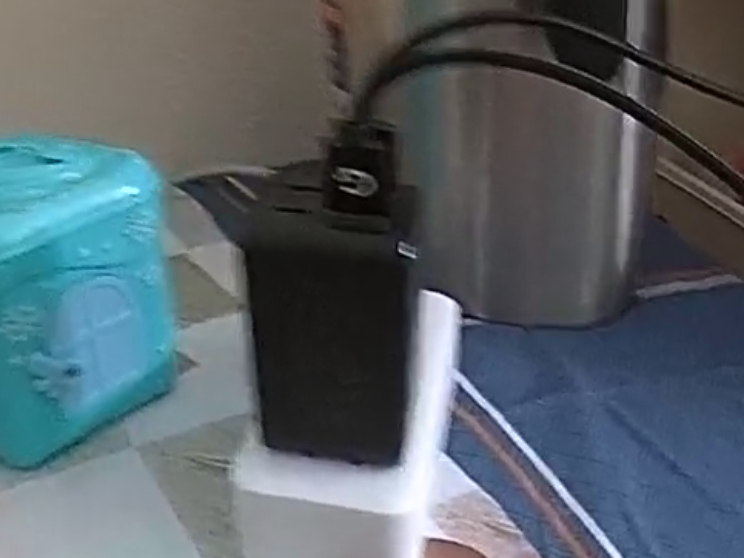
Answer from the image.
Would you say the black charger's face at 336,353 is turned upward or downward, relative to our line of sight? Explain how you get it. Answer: Normal (right, down, forward): (-0.11, 0.47, -0.88)
Result: Downward
